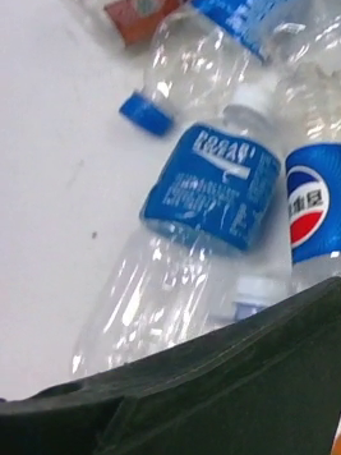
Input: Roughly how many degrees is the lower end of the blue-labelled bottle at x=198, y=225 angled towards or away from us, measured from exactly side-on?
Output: 12 deg towards.
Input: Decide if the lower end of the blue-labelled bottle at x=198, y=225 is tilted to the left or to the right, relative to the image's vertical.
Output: Left.
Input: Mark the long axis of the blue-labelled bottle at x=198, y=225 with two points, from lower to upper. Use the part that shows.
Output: x=116, y=386 and x=271, y=82
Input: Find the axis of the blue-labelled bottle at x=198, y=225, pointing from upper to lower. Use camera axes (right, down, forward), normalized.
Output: x=-0.40, y=0.90, z=-0.18
